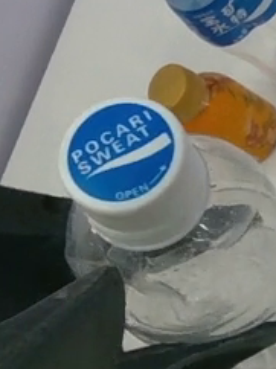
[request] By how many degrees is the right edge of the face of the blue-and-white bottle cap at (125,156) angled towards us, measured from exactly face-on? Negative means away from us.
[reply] 16
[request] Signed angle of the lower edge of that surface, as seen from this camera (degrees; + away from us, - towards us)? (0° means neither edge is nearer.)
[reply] -25
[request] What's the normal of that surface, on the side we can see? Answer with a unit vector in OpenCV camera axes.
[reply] (-0.24, -0.37, -0.90)
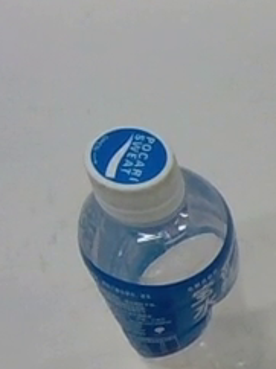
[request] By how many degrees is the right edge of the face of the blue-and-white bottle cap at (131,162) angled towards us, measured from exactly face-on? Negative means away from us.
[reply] 11
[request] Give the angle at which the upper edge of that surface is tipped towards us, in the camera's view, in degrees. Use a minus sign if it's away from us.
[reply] -35
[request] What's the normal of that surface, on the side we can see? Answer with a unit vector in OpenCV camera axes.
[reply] (-0.16, -0.54, -0.83)
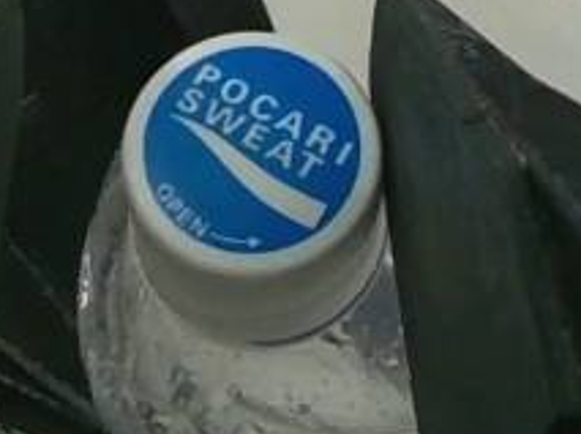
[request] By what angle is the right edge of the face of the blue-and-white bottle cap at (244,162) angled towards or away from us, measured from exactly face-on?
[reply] Towards by 6°.
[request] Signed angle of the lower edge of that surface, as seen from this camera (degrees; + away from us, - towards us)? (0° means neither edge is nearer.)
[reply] -16
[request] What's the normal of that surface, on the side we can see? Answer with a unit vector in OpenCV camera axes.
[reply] (-0.07, -0.24, -0.97)
